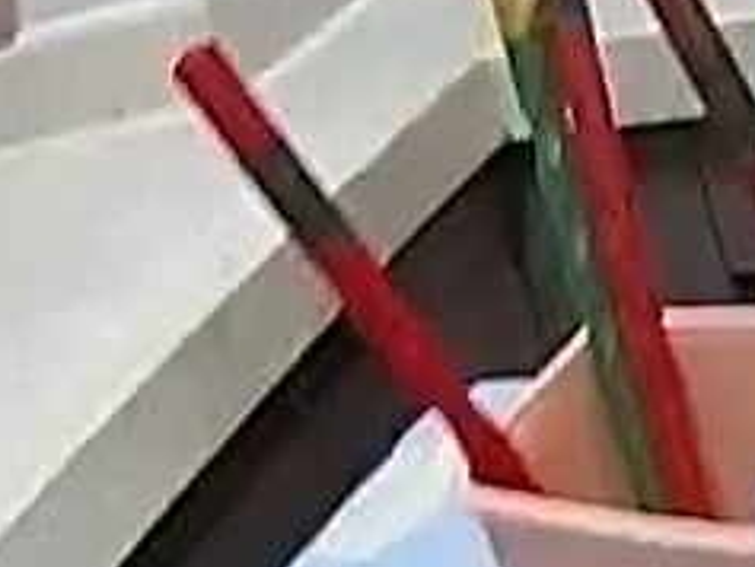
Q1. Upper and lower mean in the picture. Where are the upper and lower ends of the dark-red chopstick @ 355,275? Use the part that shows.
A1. 187,45 and 529,503

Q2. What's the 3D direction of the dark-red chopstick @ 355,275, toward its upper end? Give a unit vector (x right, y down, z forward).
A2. (-0.60, -0.78, -0.17)

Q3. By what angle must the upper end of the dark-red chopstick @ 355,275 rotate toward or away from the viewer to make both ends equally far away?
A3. Turn it 9° away from the viewer.

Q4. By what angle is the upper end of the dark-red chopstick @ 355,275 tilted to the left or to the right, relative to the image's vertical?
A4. 37° to the left.

